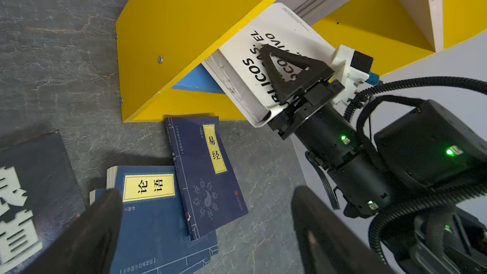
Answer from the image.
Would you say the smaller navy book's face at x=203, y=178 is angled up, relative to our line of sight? Yes.
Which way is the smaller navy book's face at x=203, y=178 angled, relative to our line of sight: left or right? Right.
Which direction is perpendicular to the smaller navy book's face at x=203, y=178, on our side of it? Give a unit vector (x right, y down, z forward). (0.75, -0.40, -0.53)
